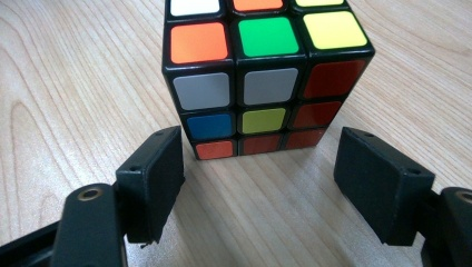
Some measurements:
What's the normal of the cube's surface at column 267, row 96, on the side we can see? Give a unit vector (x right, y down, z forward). x=0.11, y=0.86, z=-0.50
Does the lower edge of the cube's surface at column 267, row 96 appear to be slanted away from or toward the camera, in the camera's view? Away
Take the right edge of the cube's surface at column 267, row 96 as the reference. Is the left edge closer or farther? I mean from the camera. Closer
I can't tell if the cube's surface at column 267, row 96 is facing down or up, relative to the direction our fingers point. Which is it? Down
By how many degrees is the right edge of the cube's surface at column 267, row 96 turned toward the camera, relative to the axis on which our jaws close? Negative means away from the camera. -7
